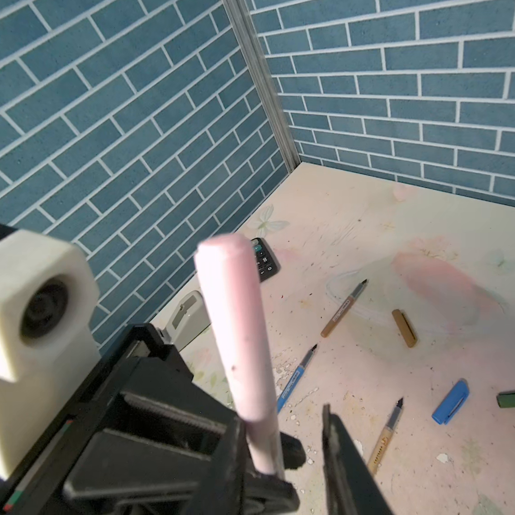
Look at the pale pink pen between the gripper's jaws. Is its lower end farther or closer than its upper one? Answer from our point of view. farther
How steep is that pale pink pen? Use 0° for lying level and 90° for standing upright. 70 degrees
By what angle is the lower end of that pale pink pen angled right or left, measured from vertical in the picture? right by 13 degrees
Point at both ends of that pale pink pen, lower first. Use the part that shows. (273, 480) and (218, 236)
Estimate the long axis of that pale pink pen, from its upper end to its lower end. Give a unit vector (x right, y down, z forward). x=0.14, y=0.83, z=0.54
